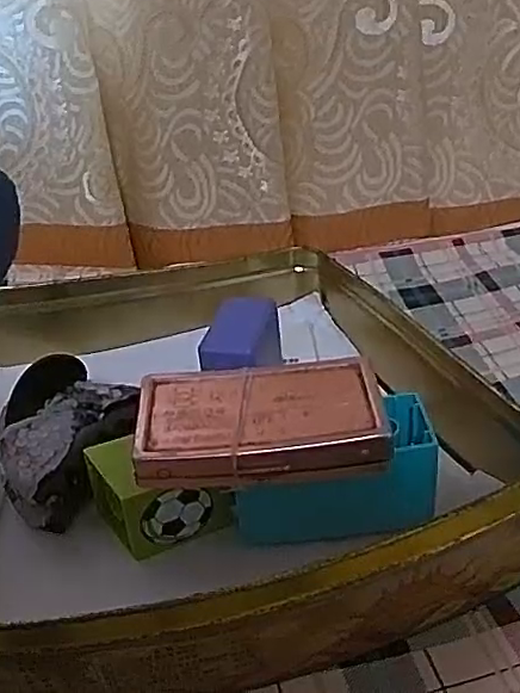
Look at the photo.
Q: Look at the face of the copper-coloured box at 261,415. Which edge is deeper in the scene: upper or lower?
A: The upper edge
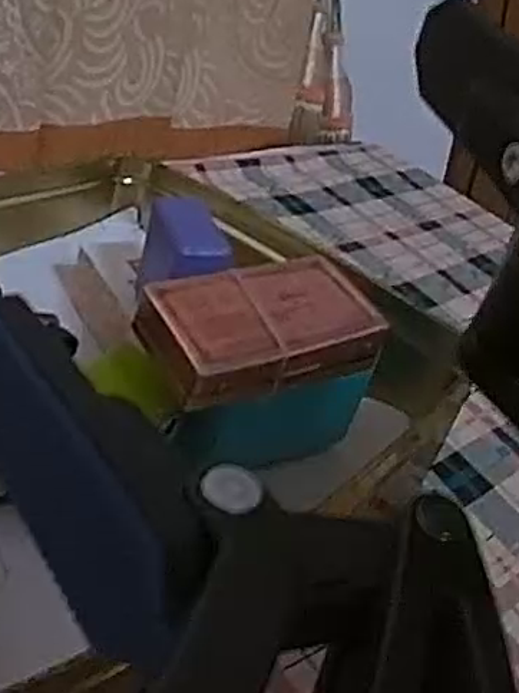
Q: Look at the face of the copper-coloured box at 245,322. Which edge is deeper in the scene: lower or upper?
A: The upper edge
